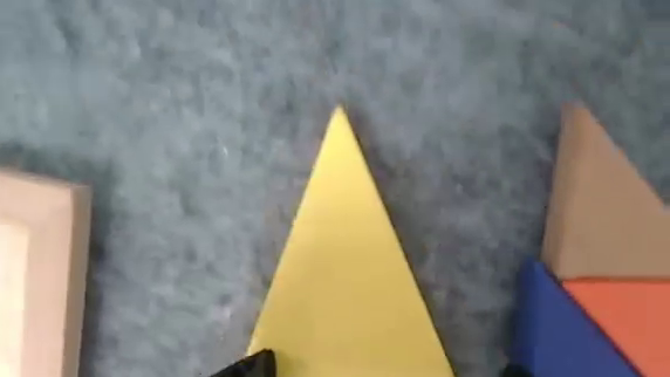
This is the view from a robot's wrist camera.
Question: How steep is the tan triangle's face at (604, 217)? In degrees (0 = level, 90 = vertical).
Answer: 2 degrees.

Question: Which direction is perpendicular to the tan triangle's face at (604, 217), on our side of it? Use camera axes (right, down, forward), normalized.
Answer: [0.00, 0.04, -1.00]

